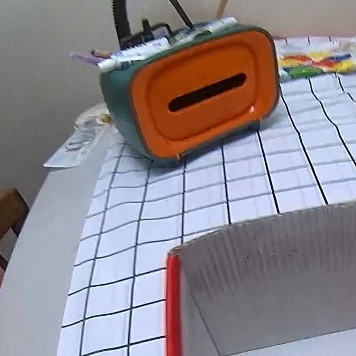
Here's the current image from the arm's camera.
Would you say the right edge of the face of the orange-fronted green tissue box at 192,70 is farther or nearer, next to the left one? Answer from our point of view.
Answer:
Farther.
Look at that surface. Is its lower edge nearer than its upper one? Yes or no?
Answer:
No.
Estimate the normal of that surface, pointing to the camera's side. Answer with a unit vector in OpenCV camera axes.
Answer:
[0.40, 0.34, -0.85]
